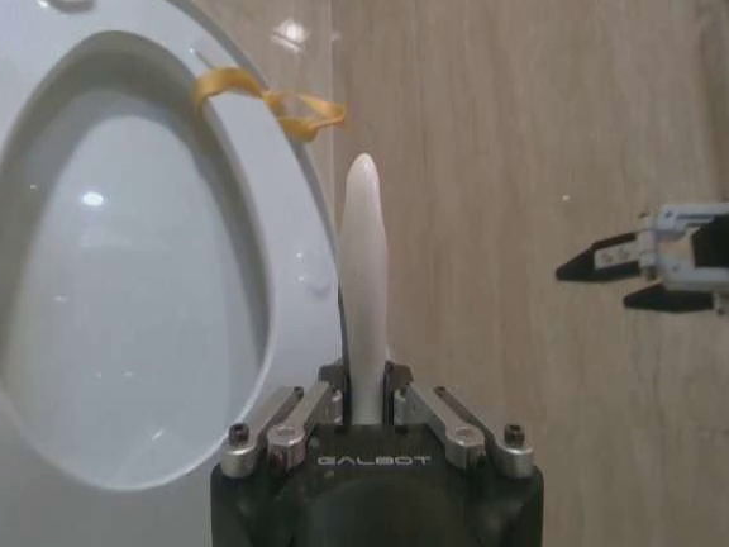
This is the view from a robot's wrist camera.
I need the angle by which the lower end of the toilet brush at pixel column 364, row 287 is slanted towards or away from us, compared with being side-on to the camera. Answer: away by 3°
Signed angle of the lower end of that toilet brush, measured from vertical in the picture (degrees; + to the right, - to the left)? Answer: 2
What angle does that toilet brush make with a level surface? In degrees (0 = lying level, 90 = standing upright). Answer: 18°
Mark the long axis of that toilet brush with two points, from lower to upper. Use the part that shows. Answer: column 368, row 425 and column 360, row 153
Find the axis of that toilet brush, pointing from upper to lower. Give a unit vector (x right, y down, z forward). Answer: x=0.04, y=1.00, z=0.02
